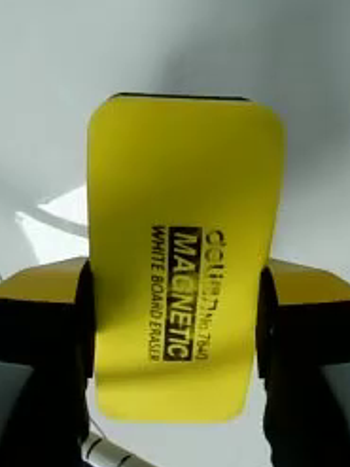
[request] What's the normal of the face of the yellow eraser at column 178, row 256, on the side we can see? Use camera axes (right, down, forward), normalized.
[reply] x=0.03, y=0.31, z=-0.95
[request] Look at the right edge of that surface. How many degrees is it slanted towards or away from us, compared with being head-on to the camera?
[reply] 2 deg away
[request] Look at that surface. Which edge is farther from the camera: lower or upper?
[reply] lower
